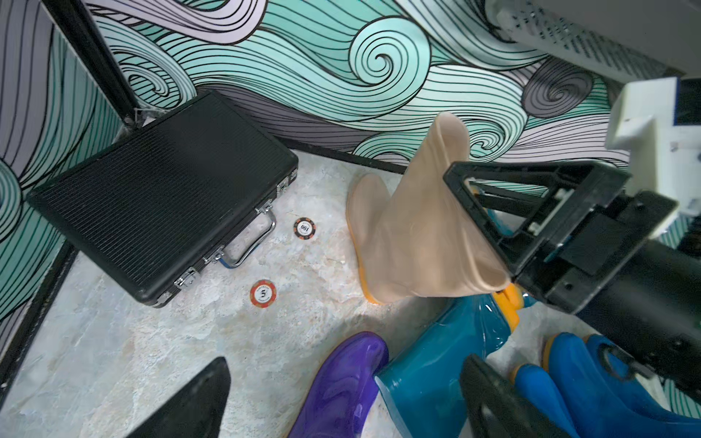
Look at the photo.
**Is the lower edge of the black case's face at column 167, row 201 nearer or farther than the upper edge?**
Nearer.

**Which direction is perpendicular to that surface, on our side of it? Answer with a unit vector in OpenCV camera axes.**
(0.26, -0.42, -0.87)

